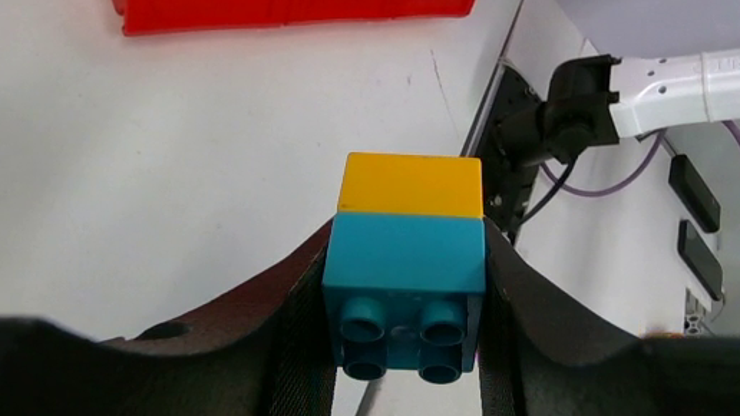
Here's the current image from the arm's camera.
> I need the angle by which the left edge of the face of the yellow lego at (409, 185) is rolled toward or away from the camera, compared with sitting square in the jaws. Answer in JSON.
{"direction": "toward", "degrees": 2}
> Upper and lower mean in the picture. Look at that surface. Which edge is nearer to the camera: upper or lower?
Lower
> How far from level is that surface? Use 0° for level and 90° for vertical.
48°
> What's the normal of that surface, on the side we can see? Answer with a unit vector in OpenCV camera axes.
[-0.04, -0.66, -0.75]
